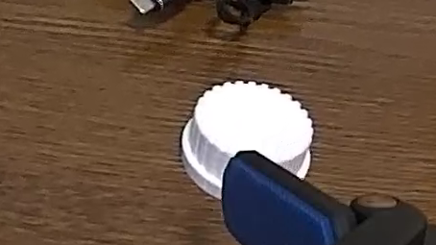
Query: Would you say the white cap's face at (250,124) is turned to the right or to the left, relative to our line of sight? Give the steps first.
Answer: Normal (right, down, forward): x=0.15, y=-0.75, z=-0.64
Result: to the right
